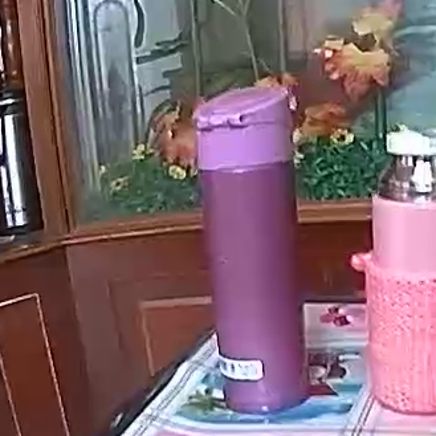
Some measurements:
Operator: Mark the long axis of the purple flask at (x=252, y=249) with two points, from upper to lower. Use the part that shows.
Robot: (x=243, y=85) and (x=265, y=414)
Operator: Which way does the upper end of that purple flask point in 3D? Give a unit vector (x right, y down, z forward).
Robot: [-0.09, -0.98, -0.16]
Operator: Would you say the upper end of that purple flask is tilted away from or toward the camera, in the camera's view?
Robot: Toward.
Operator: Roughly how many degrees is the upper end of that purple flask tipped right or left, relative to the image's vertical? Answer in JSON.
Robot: {"direction": "left", "degrees": 4}
